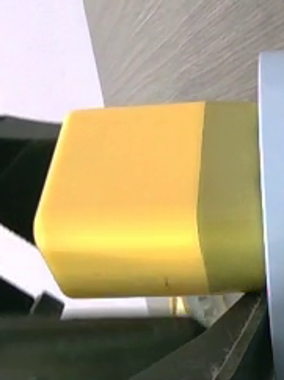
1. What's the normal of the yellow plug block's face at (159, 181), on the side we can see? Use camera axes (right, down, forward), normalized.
[-0.26, -0.65, -0.72]
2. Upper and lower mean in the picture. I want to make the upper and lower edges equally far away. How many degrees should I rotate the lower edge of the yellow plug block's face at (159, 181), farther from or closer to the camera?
Turn it 43° farther from the camera
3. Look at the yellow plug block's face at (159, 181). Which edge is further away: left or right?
Left
